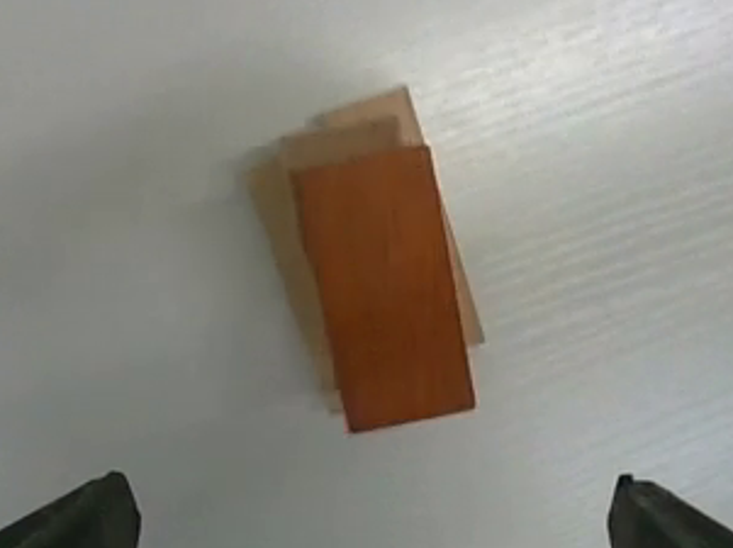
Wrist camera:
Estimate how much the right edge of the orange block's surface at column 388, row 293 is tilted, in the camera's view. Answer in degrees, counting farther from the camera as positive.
2

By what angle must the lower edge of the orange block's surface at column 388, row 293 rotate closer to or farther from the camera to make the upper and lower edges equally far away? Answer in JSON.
{"turn": "closer", "degrees": 7}

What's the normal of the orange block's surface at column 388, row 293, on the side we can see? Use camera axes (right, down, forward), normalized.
[0.01, 0.11, -0.99]

